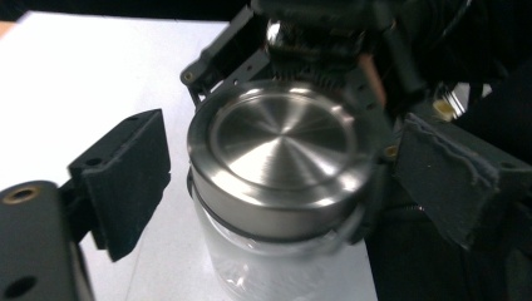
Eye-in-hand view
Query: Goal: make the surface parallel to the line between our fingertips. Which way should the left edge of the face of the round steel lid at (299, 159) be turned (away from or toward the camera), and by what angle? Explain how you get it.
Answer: Normal (right, down, forward): [0.04, -0.62, -0.79]
Line between the fingertips: [1.00, 0.00, 0.00]
Result: turn it 2 degrees away from the camera
